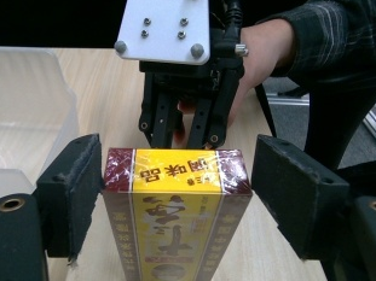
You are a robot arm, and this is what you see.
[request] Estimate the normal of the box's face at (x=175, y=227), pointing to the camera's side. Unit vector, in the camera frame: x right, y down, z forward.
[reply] [0.06, 0.69, -0.72]
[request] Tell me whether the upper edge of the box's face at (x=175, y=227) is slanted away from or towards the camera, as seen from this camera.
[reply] towards the camera
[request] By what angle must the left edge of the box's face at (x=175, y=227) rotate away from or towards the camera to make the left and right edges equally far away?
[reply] turn it away from the camera by 2°
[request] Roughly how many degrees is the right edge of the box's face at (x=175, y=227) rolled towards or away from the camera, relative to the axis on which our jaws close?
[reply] towards the camera by 2°
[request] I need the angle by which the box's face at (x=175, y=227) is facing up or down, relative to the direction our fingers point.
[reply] down by 25°
